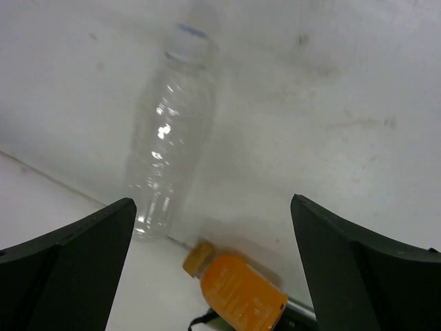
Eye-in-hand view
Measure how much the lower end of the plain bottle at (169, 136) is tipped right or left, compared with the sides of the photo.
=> left by 13 degrees
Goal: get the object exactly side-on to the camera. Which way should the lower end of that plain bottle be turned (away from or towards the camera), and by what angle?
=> turn it towards the camera by 31 degrees
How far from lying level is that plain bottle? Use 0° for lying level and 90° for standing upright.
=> 0 degrees
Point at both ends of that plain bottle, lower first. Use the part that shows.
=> (146, 239) and (194, 28)
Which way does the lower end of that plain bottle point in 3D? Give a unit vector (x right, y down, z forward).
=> [-0.29, 0.82, 0.50]
